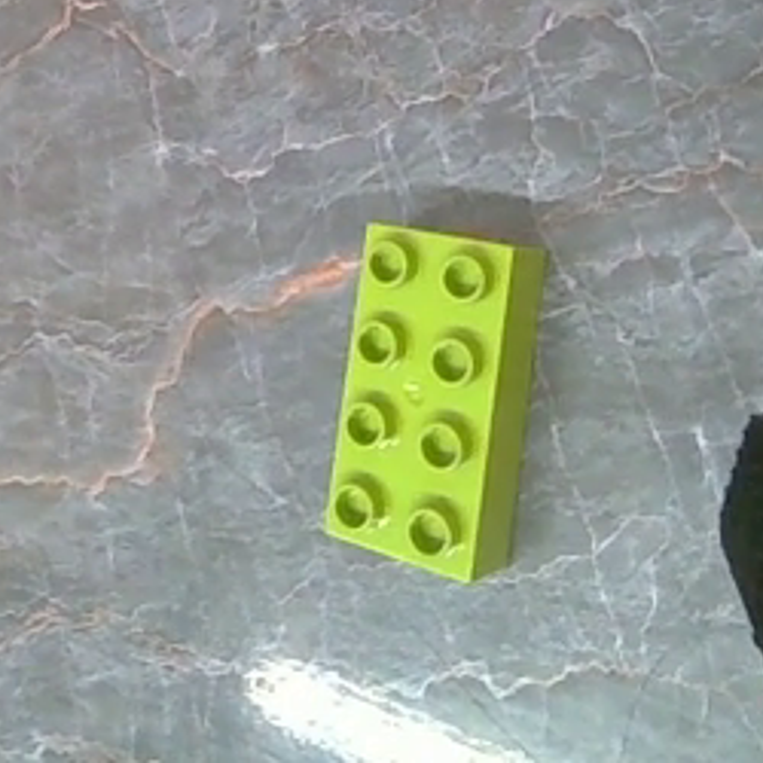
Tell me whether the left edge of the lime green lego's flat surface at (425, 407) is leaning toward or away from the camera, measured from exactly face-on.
Away
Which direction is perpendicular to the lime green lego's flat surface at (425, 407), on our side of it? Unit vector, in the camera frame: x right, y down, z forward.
(-0.42, 0.04, -0.90)
